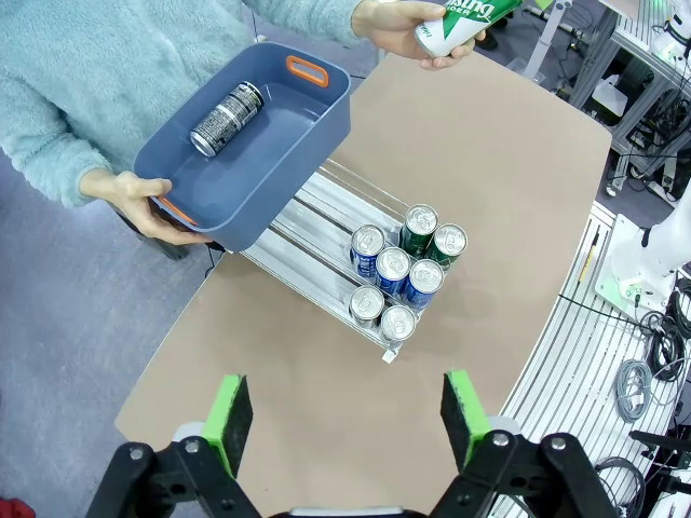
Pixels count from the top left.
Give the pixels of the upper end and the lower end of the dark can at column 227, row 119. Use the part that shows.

column 257, row 88 and column 199, row 150

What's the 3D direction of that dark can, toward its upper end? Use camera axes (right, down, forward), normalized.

x=0.56, y=-0.79, z=0.23

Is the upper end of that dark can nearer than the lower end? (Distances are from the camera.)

no

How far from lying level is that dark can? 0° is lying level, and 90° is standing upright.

0 degrees

